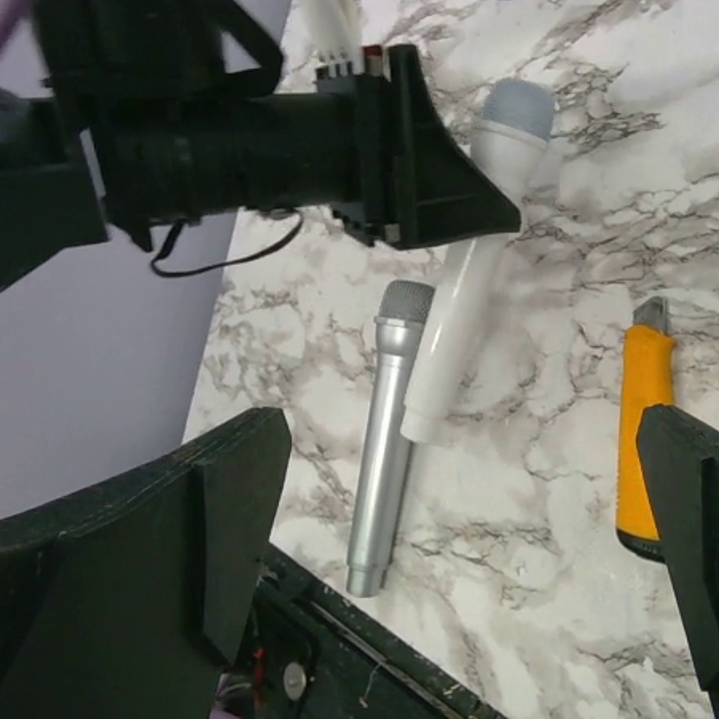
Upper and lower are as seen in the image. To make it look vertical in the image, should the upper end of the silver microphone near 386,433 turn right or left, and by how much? Turn it left by 7°
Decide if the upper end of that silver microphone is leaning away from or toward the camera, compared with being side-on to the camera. Toward
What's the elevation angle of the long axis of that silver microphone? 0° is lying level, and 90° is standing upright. 7°
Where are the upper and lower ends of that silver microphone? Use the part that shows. 406,280 and 366,597
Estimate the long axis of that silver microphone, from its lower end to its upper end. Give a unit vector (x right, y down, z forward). (0.12, -0.99, -0.11)
